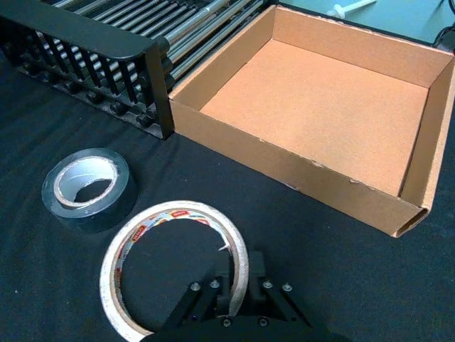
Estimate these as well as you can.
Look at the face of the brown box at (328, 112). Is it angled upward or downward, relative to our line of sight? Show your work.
Normal (right, down, forward): x=0.00, y=-0.61, z=-0.79
Result: up
